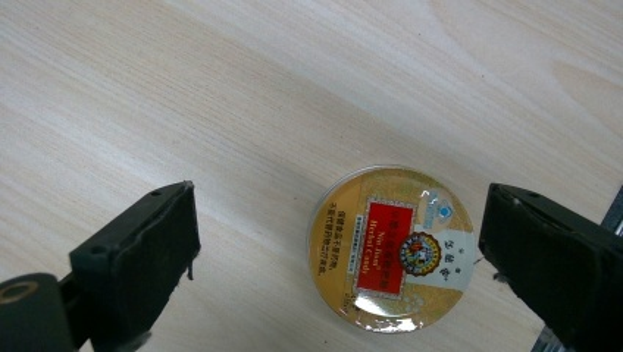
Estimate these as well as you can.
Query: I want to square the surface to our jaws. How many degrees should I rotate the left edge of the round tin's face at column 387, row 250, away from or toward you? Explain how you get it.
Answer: Normal (right, down, forward): x=0.01, y=0.00, z=-1.00
Line between the fingertips: x=1.00, y=0.01, z=0.01
Result: 0°
